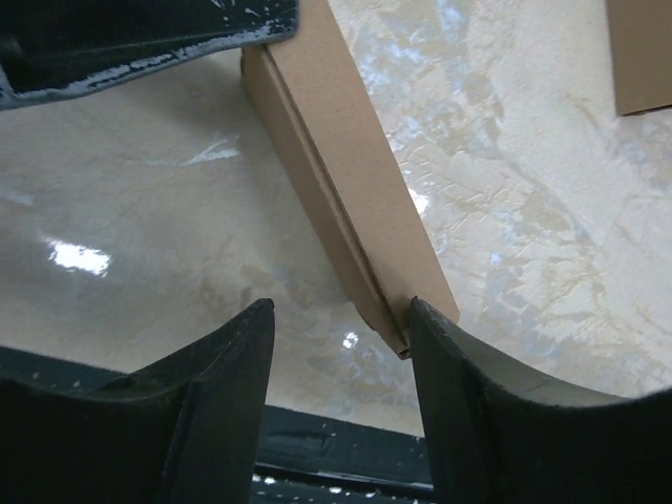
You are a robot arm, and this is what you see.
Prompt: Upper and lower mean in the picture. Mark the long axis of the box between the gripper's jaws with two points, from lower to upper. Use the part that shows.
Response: column 424, row 349 and column 271, row 17

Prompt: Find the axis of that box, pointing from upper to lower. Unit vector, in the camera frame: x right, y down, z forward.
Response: (0.43, 0.89, 0.17)

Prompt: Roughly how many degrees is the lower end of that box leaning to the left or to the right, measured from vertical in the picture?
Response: 25° right

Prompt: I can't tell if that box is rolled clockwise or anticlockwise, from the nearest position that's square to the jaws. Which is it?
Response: Anticlockwise

